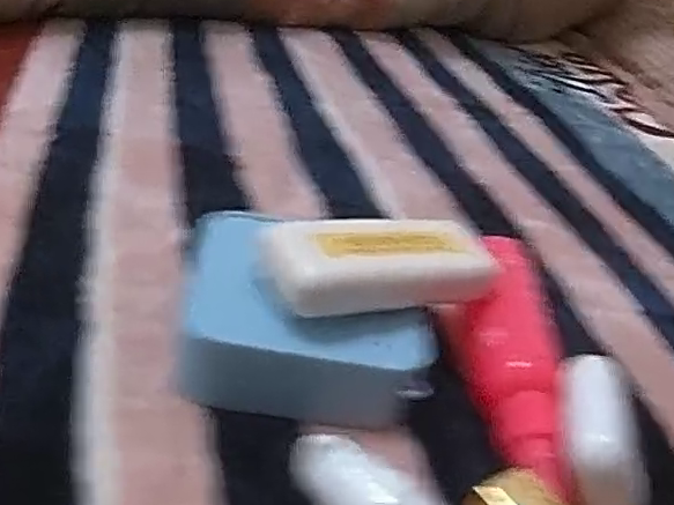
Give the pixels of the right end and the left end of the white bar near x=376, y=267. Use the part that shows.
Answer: x=494, y=267 and x=259, y=269
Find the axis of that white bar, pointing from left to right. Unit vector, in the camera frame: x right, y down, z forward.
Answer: (0.88, 0.00, 0.48)
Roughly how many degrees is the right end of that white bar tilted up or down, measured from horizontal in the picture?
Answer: 1° up
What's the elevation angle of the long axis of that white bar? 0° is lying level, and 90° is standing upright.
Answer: 4°
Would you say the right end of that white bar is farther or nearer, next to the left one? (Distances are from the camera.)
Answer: farther
